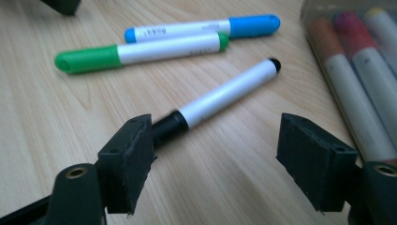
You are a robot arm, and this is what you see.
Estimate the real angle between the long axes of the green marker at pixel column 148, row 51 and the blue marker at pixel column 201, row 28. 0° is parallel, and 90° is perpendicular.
4 deg
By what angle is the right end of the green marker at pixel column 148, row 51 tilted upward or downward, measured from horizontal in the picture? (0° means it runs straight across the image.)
8 deg up
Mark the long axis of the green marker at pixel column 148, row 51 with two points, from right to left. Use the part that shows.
column 228, row 40 and column 55, row 65
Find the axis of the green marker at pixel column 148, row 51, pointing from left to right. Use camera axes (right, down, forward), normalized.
(0.97, -0.19, 0.15)
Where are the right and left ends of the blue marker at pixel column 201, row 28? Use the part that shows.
column 280, row 23 and column 124, row 34
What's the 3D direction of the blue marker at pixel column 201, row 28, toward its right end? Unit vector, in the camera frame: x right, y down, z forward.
(0.99, -0.12, 0.12)
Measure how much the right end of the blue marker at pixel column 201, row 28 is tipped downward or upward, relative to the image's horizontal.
4 deg up
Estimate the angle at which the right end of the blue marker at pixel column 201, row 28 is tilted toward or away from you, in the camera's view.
11 deg away
